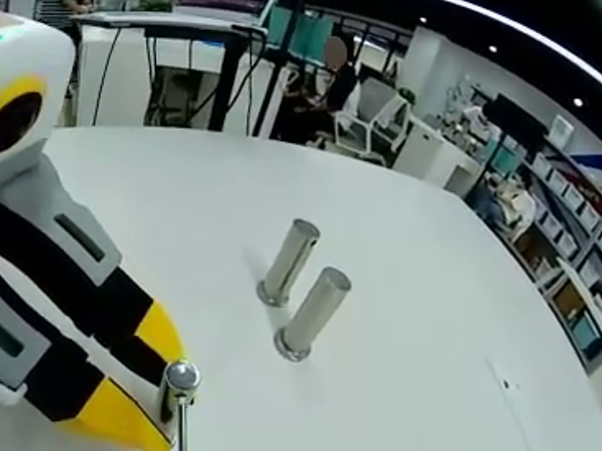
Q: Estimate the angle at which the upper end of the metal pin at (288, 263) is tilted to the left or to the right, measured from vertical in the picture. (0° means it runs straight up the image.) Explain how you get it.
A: Ends: upper (309, 222); lower (266, 303)
Result: 28° right
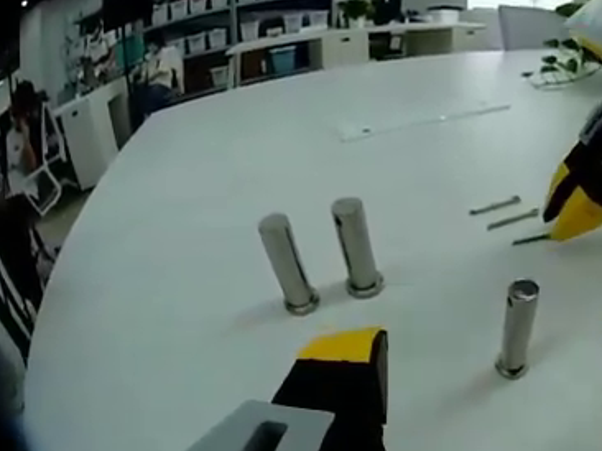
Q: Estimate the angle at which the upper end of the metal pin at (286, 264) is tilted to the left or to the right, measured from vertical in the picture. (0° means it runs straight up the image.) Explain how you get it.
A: Ends: upper (268, 215); lower (307, 313)
Result: 22° left
